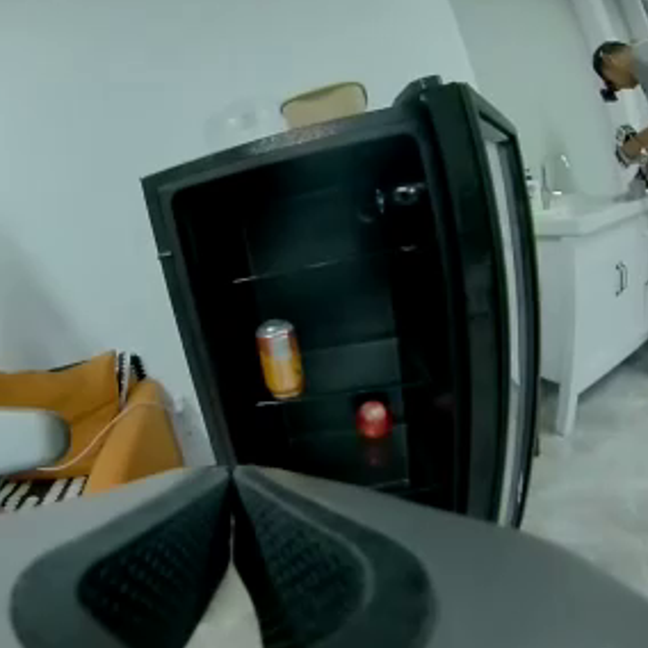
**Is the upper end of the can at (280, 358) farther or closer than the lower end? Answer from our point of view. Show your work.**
Ends: upper (272, 319); lower (288, 397)
Axis, lower to upper (right, down, forward): x=-0.17, y=-0.96, z=-0.23
Result: closer

